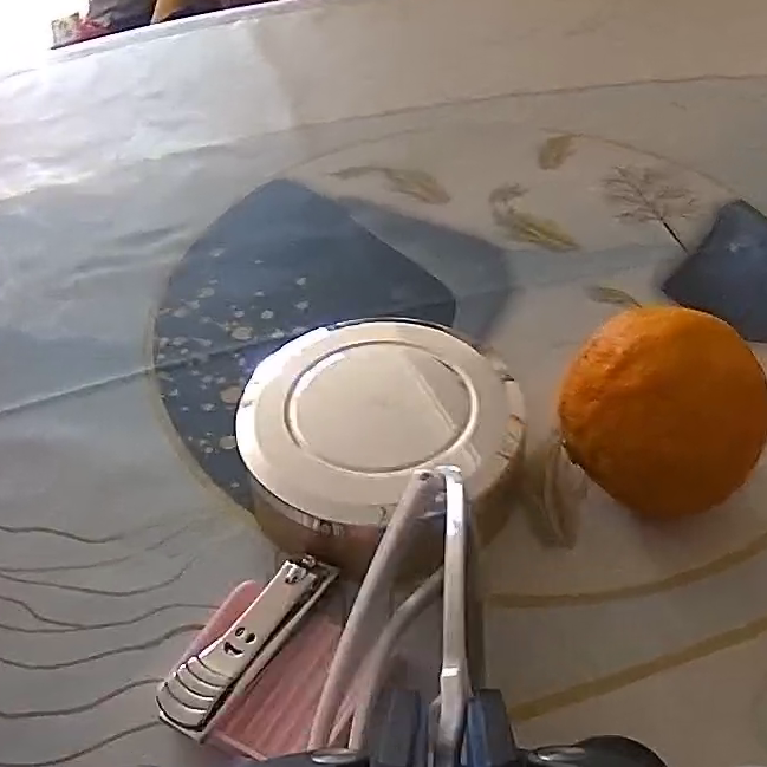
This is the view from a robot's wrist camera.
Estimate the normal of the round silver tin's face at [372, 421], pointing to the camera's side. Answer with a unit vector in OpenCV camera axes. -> (-0.06, -0.71, -0.71)
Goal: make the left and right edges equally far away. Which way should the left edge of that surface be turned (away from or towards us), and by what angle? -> Turn it towards us by 5°.
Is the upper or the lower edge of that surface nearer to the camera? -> The lower edge.
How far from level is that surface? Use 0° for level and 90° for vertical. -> 1°.
